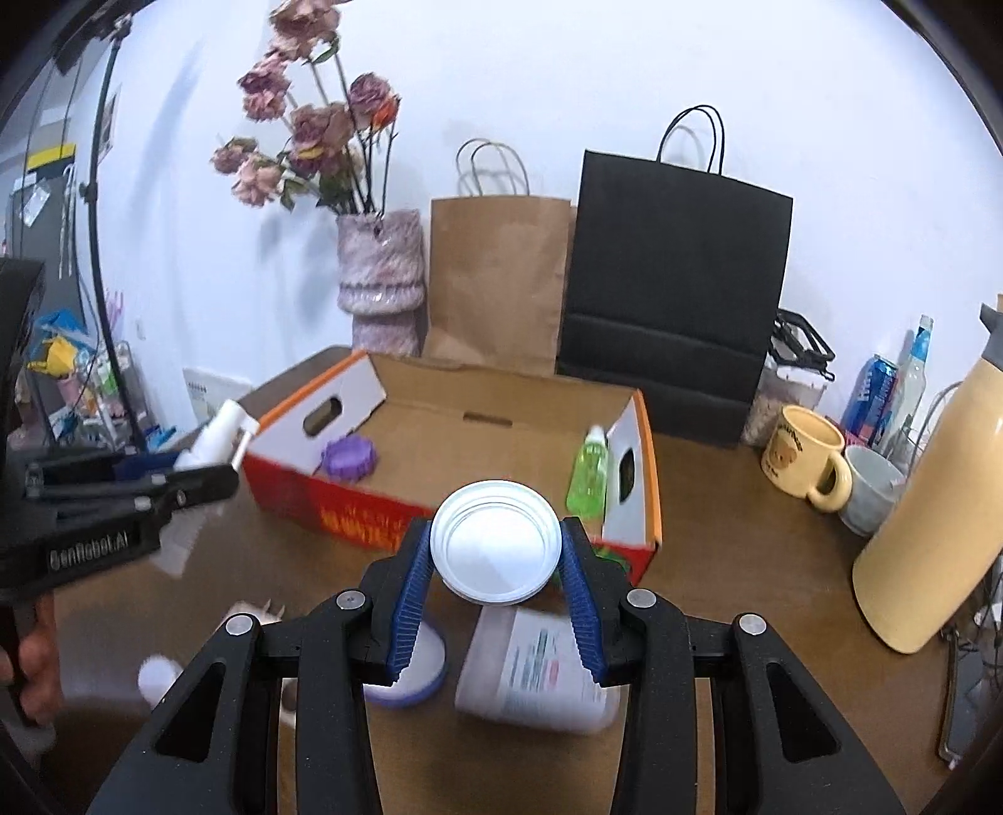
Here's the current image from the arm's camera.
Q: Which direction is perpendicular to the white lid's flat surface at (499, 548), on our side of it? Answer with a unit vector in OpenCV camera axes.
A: x=-0.05, y=-0.65, z=-0.76
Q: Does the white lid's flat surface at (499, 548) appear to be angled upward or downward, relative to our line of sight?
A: Up.
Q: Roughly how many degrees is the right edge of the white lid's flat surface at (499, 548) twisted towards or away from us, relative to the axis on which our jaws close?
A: 4° towards.
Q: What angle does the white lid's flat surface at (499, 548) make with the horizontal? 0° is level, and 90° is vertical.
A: 22°.
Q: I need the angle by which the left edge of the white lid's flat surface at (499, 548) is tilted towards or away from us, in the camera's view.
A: 3° away.
